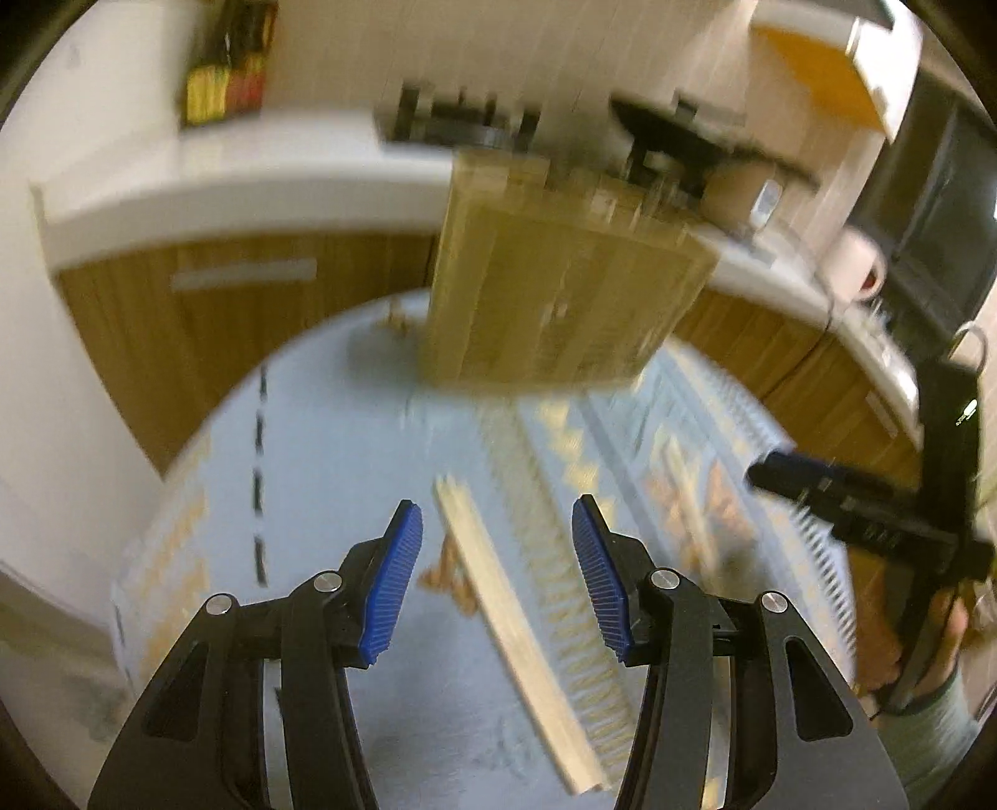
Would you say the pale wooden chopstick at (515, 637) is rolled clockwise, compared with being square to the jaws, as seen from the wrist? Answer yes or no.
No.
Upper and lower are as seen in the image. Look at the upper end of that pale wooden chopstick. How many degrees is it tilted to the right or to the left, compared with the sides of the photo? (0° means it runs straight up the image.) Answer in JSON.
{"direction": "left", "degrees": 26}
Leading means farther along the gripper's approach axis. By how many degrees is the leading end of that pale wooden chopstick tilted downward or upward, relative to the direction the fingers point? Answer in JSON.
{"direction": "up", "degrees": 41}
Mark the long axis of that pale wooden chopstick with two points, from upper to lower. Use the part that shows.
(445, 476) and (594, 789)
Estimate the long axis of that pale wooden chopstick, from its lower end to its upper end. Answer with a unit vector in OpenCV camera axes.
[-0.40, -0.76, 0.52]
